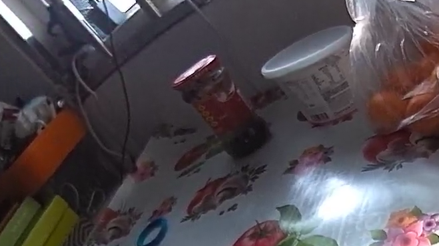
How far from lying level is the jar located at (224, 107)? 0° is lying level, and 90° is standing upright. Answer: 89°
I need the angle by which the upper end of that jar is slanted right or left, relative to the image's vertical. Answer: 37° left
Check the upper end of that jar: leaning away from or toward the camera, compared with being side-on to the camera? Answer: toward
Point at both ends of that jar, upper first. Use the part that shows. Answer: (192, 65) and (255, 150)
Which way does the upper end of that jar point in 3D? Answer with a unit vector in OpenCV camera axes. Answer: [-0.57, -0.77, -0.27]
